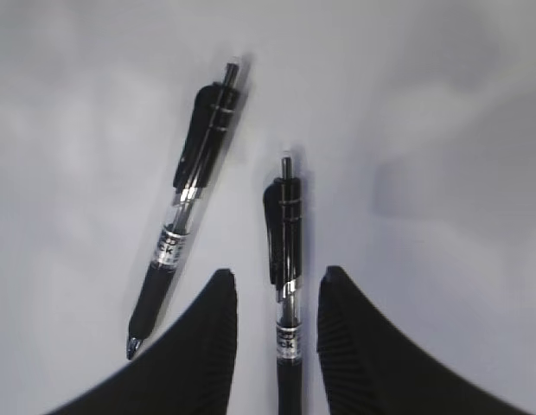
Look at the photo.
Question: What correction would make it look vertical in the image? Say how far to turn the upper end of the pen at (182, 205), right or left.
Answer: Turn it left by 18°.

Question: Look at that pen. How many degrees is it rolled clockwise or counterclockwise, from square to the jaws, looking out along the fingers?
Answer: Clockwise by 20°.

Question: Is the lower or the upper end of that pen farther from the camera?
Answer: Lower.

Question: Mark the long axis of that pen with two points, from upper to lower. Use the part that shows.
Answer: (228, 61) and (132, 360)

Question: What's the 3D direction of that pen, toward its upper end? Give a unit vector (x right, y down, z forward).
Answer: [0.34, -0.88, -0.32]

